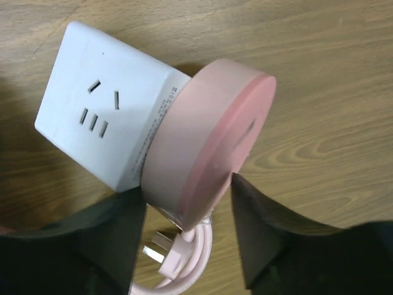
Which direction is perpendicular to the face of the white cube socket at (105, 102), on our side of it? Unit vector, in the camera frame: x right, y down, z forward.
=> [-0.32, 0.07, -0.94]
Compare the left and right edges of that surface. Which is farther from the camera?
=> Left
